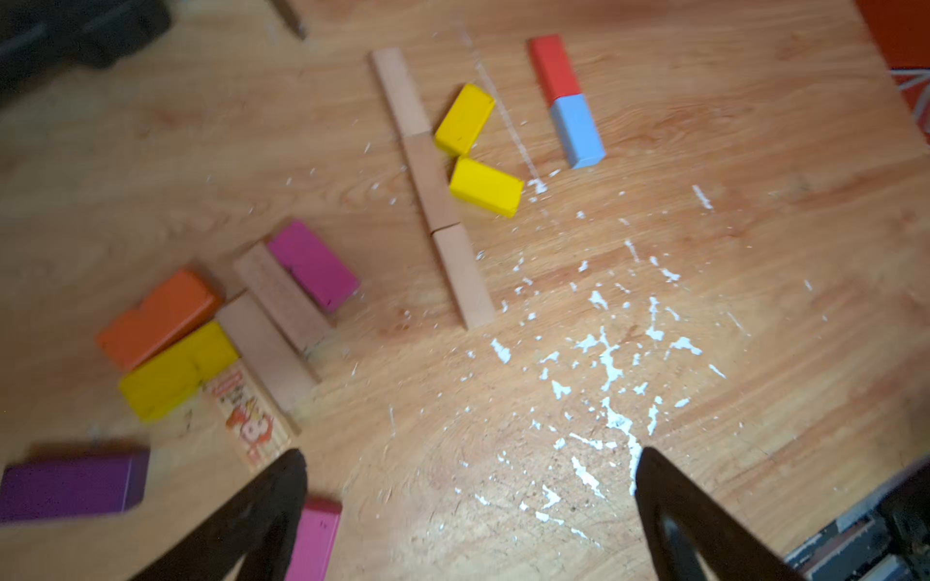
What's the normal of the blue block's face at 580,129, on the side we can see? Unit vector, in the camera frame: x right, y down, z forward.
[0.11, -0.17, -0.98]
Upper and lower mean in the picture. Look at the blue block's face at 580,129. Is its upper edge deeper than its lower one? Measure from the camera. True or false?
True
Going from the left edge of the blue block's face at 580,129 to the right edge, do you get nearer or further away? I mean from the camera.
Further away
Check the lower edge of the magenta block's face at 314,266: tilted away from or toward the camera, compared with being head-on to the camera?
Toward
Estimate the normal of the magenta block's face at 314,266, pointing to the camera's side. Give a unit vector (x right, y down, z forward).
[0.17, -0.17, -0.97]
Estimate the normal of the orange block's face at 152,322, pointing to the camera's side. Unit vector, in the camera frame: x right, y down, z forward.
[0.17, -0.17, -0.97]
